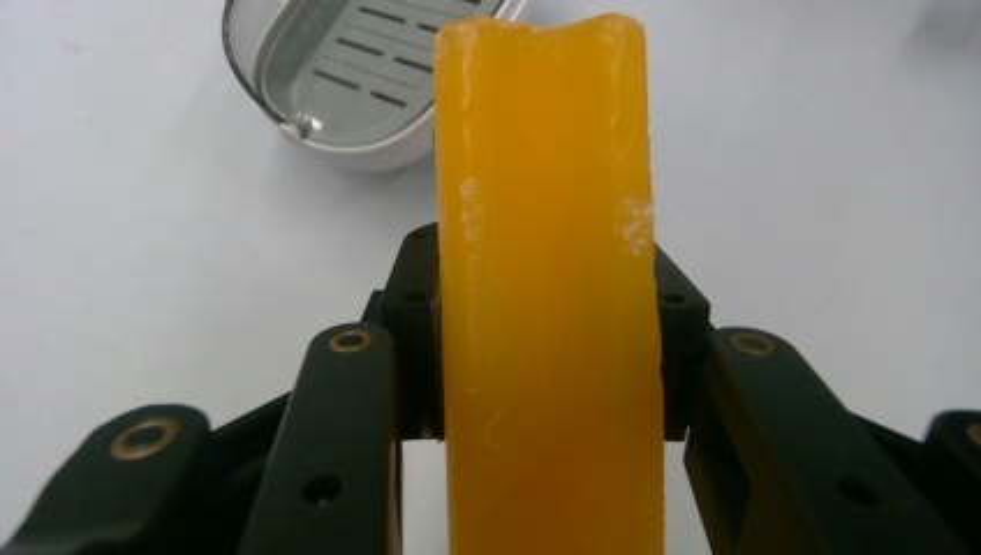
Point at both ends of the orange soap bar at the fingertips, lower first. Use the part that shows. (564, 554) and (535, 12)
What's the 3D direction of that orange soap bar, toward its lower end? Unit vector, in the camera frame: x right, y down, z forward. (0.05, 1.00, -0.02)
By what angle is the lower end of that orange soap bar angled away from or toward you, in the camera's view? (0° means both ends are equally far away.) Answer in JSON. {"direction": "toward", "degrees": 1}
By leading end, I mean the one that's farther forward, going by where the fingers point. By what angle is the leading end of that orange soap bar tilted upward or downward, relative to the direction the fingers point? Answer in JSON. {"direction": "up", "degrees": 71}
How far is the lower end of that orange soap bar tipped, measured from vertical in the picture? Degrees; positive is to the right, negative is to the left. 3
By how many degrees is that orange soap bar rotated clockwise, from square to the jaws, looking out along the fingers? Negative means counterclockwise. -3
